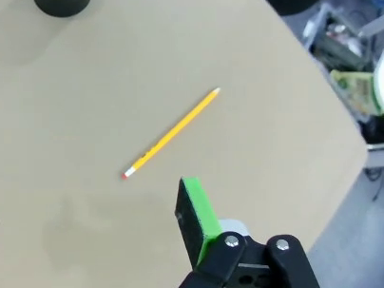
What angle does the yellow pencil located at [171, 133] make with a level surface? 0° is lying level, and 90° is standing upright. 0°
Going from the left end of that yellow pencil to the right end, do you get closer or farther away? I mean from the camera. farther away
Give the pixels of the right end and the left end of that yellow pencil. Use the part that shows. [219, 88] and [122, 178]
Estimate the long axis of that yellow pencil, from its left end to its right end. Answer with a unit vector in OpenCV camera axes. (0.69, -0.66, 0.31)
